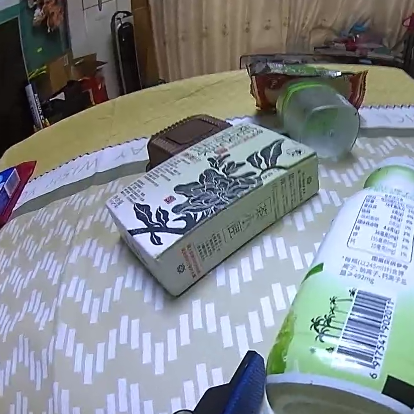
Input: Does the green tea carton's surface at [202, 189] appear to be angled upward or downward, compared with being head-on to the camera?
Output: Up.
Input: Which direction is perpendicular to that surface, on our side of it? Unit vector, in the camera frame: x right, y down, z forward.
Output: (-0.19, -0.76, -0.62)
